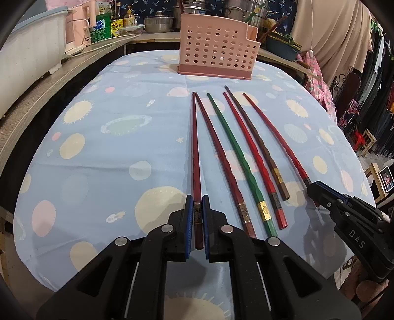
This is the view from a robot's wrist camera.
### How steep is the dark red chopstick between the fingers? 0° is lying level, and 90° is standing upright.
3°

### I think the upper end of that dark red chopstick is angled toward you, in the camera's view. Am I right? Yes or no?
No

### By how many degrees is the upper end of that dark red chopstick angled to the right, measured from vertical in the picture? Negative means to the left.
-2

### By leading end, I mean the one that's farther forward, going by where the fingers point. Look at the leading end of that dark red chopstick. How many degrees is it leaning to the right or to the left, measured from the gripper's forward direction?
2° left

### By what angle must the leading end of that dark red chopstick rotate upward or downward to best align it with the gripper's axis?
Turn it 36° down

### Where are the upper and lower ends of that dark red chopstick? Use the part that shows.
<193, 92> and <199, 249>

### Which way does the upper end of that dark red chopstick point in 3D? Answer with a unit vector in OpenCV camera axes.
x=-0.03, y=-0.78, z=0.63

